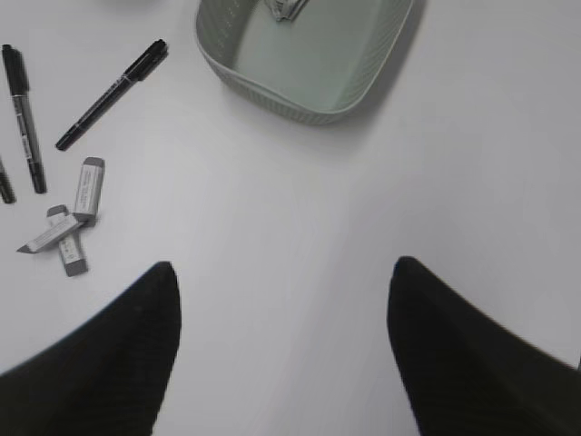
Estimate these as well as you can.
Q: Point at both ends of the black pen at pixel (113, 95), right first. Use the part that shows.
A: (165, 42) and (58, 149)
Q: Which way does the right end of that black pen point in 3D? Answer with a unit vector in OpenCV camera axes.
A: x=0.67, y=-0.74, z=0.07
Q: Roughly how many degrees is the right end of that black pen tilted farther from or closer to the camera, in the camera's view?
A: 0°.
